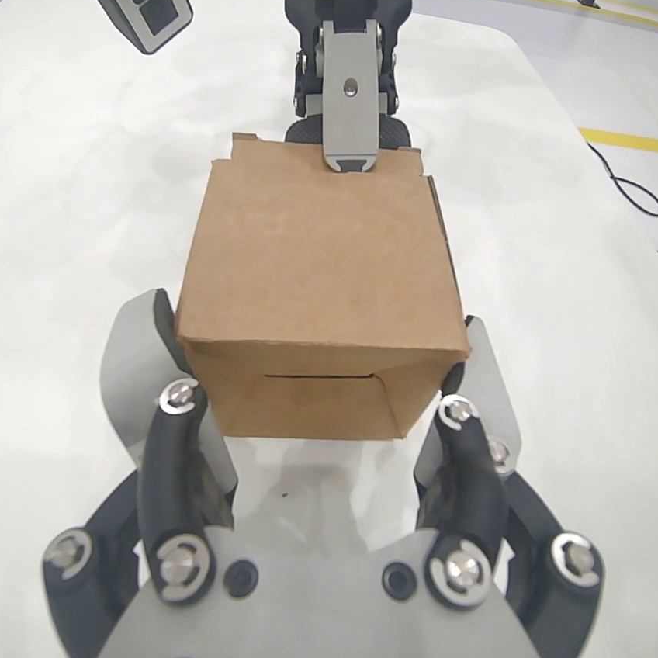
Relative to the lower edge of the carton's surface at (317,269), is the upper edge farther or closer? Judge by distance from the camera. Farther
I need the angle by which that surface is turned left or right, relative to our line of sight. Right by 3 deg
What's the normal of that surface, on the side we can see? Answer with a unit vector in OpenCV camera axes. [0.06, -0.52, -0.85]
